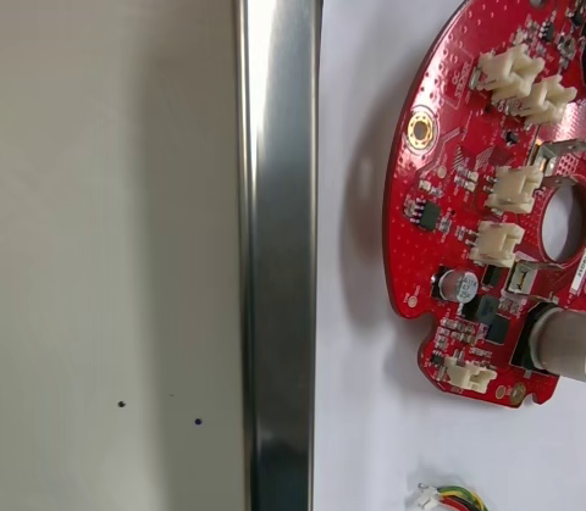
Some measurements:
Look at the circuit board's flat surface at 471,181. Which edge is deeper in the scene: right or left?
Right.
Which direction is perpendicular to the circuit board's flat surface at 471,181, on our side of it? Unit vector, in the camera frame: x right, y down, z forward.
(0.34, 0.01, -0.94)
